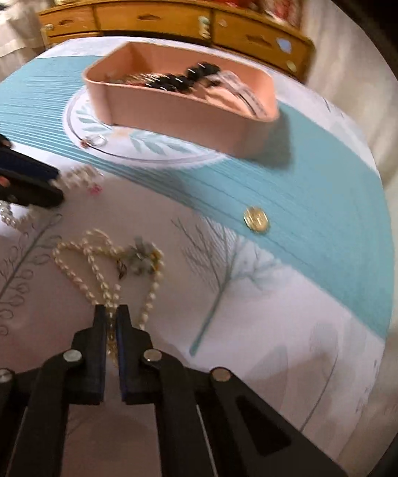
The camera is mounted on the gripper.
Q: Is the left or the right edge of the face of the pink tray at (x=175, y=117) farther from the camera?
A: the left edge
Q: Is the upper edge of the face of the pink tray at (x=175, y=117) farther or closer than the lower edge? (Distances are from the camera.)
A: closer
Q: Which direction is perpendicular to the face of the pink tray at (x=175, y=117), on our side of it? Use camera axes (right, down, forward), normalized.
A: [-0.30, 0.86, -0.42]
